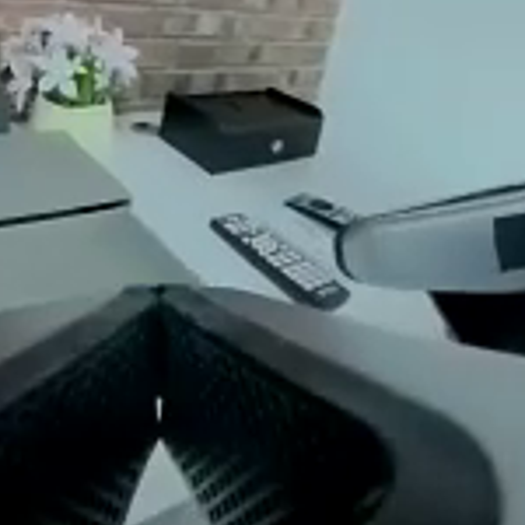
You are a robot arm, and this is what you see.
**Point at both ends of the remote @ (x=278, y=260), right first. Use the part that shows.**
(x=341, y=307) and (x=217, y=214)

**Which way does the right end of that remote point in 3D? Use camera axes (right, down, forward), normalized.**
x=0.68, y=0.54, z=-0.50

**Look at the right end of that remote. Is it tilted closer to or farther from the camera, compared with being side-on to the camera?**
Closer

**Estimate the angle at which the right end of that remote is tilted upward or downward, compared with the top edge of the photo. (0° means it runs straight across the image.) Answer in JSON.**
{"direction": "down", "degrees": 37}

